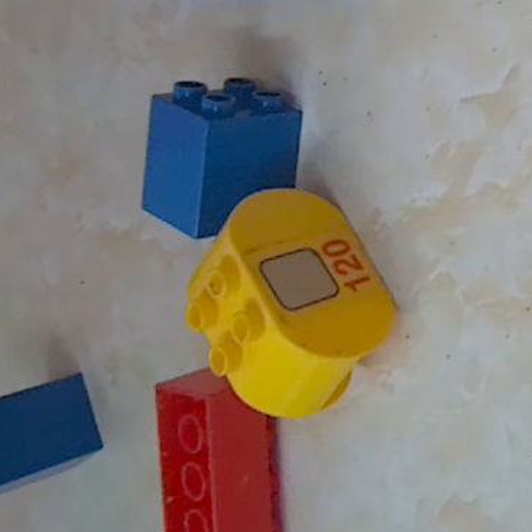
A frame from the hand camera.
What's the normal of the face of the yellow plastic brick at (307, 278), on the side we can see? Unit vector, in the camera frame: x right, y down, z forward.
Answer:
x=0.32, y=-0.57, z=-0.76
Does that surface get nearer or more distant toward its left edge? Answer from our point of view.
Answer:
nearer
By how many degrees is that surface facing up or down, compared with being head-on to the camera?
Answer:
36° up
